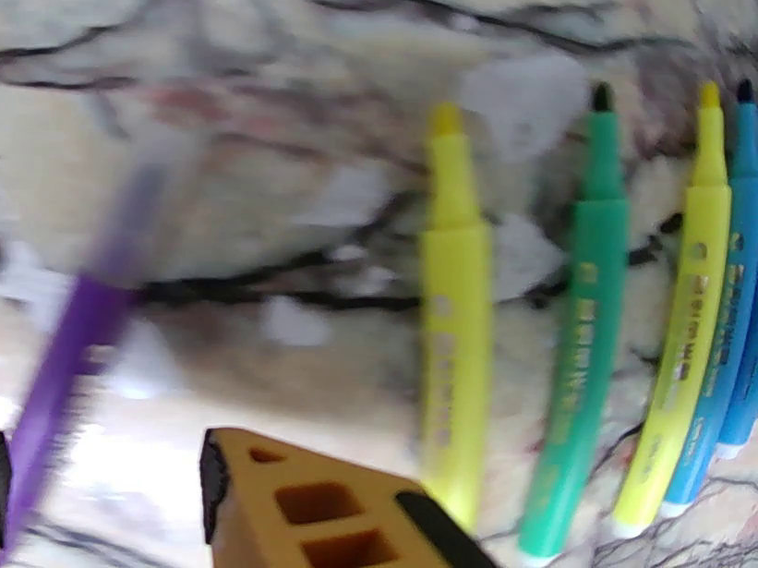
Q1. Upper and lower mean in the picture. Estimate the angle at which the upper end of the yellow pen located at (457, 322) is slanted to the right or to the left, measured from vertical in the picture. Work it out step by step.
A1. Ends: upper (439, 104); lower (443, 533)
Result: Left by 1 degree.

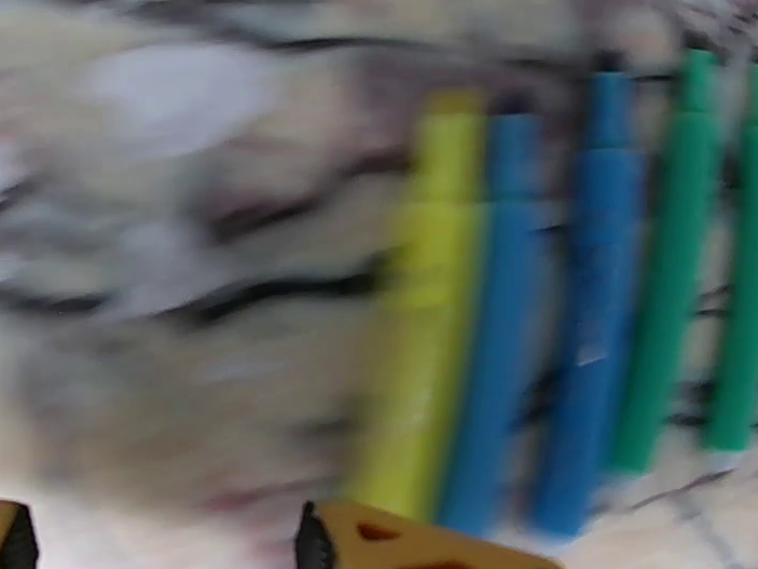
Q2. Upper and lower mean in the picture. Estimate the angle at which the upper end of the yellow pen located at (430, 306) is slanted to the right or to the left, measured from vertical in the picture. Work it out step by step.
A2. Ends: upper (452, 91); lower (389, 516)
Result: Right by 8 degrees.

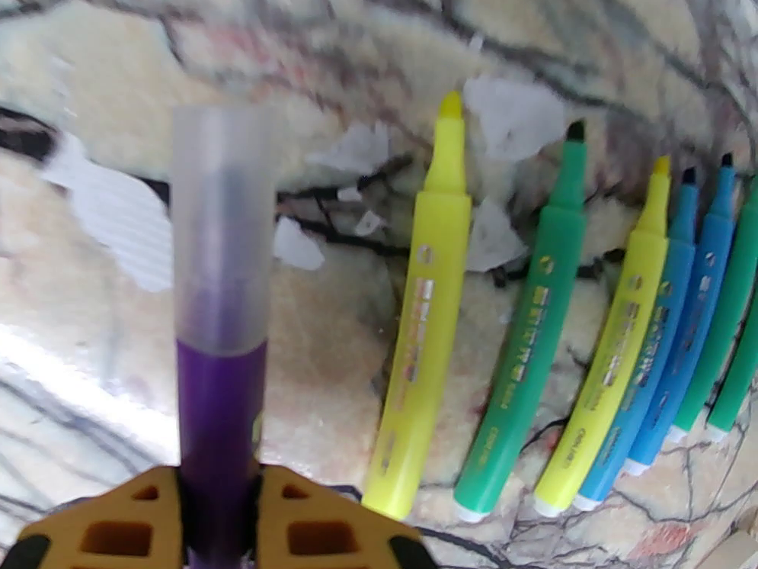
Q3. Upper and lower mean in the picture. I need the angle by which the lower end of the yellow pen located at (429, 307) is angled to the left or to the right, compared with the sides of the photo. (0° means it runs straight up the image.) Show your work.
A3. Ends: lower (379, 516); upper (451, 91)
Result: Left by 10 degrees.

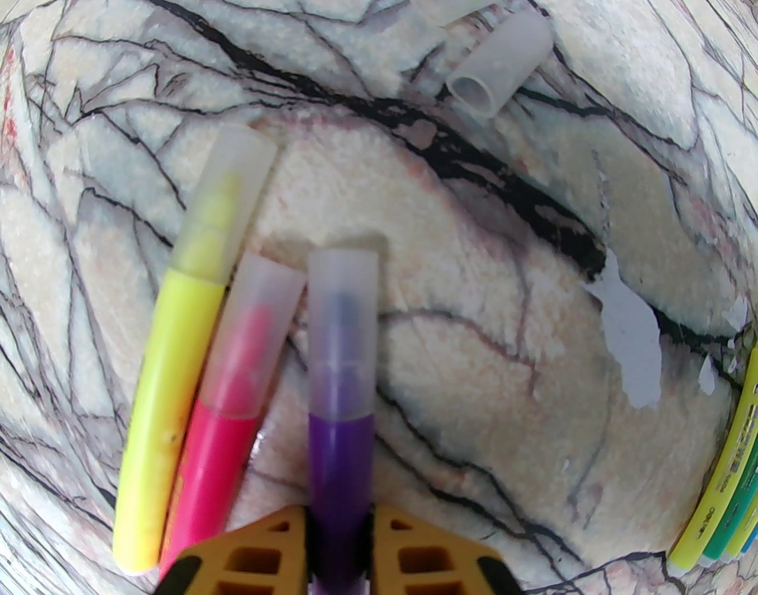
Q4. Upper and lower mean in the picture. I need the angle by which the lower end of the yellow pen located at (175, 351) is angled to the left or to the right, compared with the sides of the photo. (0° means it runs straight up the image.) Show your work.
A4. Ends: lower (132, 573); upper (256, 131)
Result: Left by 16 degrees.

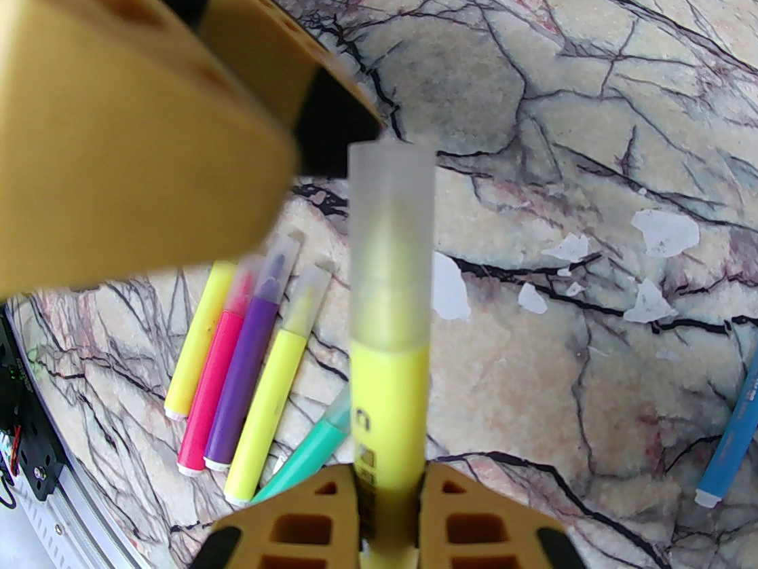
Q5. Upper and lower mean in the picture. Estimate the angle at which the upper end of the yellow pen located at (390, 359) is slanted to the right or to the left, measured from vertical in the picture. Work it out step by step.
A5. Ends: upper (395, 141); lower (384, 568)
Result: Right by 1 degree.

